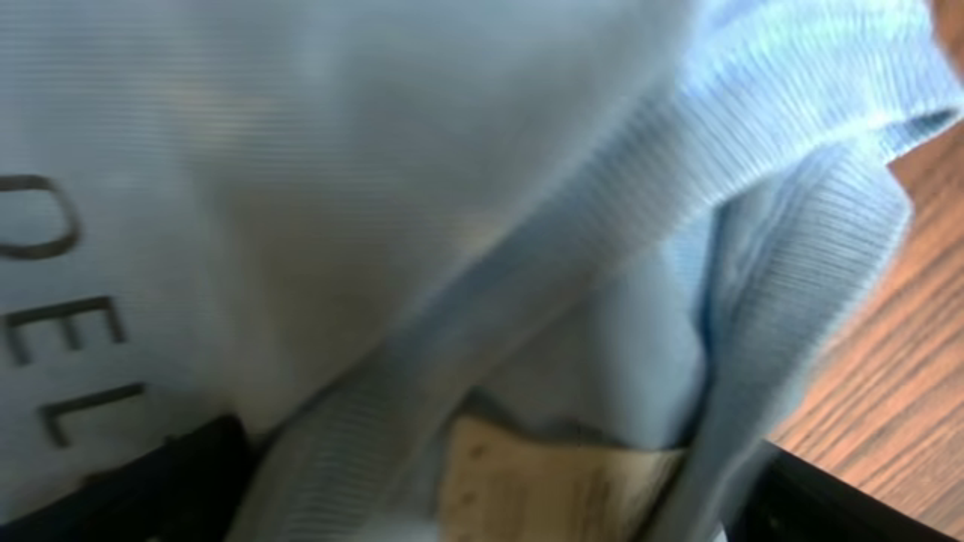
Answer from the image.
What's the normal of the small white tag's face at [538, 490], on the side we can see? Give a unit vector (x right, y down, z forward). (0.01, -0.02, -1.00)
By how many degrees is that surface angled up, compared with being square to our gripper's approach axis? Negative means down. 27
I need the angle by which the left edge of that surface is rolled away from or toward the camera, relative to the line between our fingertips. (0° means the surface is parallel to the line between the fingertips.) Toward the camera by 1°.
